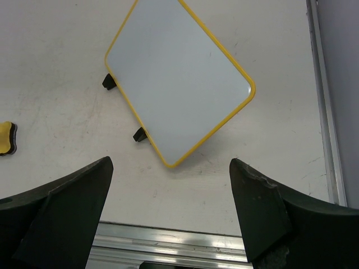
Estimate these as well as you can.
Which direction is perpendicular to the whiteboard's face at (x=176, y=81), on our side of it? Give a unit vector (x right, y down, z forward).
[-0.60, 0.07, -0.80]
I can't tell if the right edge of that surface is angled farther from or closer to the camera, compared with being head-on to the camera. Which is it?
closer
